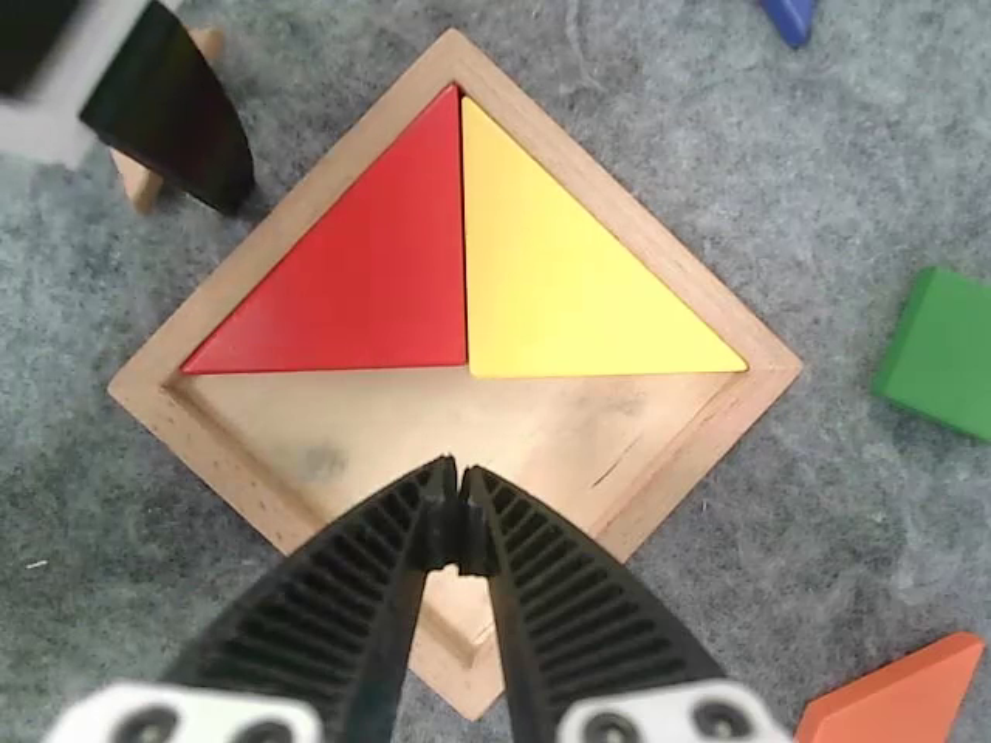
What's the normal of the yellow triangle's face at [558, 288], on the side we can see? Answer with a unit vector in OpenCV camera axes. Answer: x=0.02, y=0.01, z=-1.00
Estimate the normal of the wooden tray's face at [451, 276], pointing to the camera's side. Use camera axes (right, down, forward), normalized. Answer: x=0.02, y=0.01, z=-1.00
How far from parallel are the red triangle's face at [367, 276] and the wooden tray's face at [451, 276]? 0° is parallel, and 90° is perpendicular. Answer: 1 degree
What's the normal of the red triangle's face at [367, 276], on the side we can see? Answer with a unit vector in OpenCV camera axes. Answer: x=0.02, y=0.00, z=-1.00
